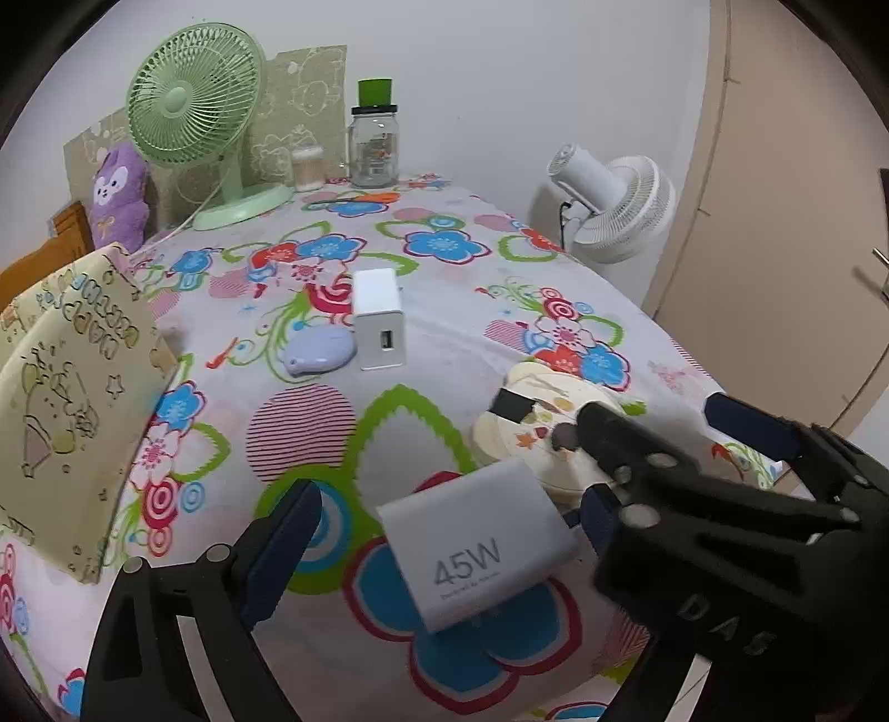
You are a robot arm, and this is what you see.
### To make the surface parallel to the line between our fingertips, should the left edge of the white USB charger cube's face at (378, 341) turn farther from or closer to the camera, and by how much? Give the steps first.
Normal (right, down, forward): (0.23, 0.65, -0.73)
Line between the fingertips: (1.00, 0.01, 0.00)
Result: turn it 13° farther from the camera

